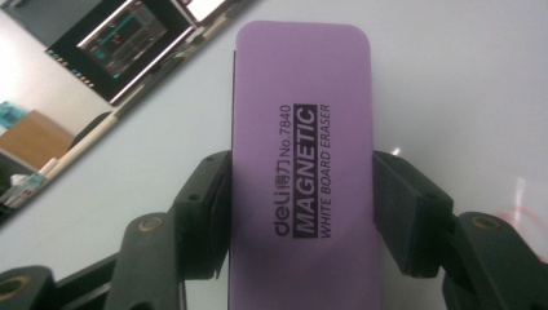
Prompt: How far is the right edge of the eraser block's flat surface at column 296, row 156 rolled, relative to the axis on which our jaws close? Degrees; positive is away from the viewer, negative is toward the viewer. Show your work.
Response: Normal (right, down, forward): x=0.04, y=-0.12, z=-0.99
Line between the fingertips: x=1.00, y=0.00, z=0.00
Result: 2

